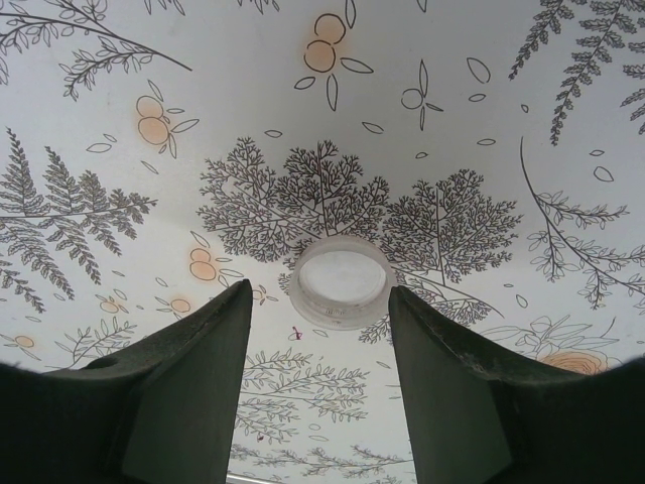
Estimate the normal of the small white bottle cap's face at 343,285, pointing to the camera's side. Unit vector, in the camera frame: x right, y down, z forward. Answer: [-0.05, 0.55, -0.84]
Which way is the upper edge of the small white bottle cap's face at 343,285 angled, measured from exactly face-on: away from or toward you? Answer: Toward.
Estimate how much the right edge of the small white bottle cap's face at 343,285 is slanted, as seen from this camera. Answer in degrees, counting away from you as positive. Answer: -1
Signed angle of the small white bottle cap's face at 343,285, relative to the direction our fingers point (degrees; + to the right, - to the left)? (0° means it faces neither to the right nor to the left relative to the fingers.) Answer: -2
